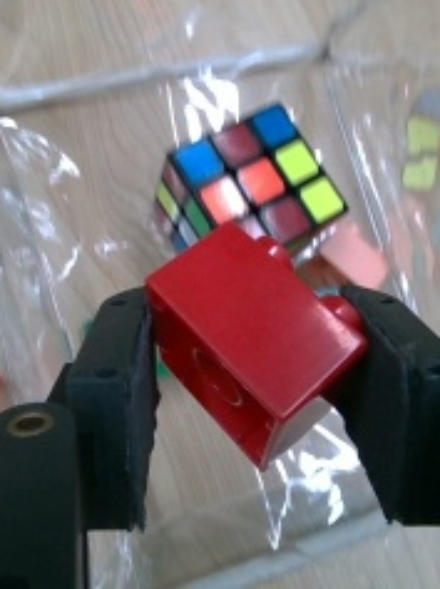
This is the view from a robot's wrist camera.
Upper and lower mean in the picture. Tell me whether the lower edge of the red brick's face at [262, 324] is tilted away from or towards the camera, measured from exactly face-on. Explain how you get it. Normal (right, down, forward): x=0.04, y=-0.49, z=-0.87
Result: towards the camera
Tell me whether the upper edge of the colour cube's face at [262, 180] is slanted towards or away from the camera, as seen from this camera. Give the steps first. Normal (right, down, forward): x=0.23, y=-0.19, z=-0.95
Result: away from the camera
